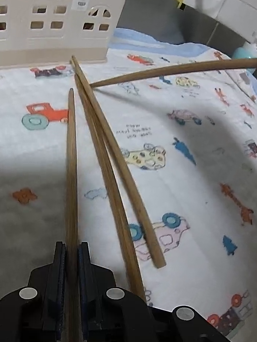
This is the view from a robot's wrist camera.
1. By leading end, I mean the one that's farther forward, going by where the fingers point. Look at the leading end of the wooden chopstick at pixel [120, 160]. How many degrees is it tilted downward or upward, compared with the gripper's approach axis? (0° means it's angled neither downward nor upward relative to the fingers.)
47 deg upward
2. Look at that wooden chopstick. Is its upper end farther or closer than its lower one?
farther
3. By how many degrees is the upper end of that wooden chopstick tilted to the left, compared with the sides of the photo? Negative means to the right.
23
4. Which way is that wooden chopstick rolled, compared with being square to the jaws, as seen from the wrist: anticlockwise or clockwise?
anticlockwise
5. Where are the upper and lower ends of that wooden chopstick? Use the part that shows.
[70, 56] and [160, 267]
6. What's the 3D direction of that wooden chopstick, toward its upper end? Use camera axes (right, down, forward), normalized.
x=-0.35, y=-0.82, z=0.45
